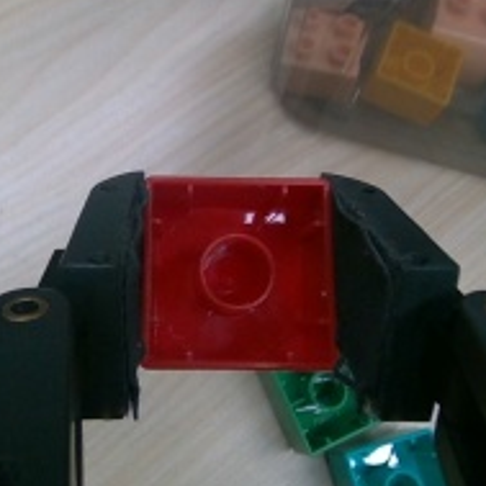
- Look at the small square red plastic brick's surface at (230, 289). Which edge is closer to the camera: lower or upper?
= the lower edge
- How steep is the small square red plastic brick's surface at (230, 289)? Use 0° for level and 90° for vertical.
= 5°
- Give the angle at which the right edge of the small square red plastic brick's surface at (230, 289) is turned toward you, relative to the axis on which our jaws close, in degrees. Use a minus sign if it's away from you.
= -1
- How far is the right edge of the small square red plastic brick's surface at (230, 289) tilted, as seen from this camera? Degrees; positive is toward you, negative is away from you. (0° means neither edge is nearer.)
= -5
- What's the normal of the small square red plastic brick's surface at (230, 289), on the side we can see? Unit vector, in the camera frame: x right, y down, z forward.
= x=0.11, y=-0.23, z=-0.97
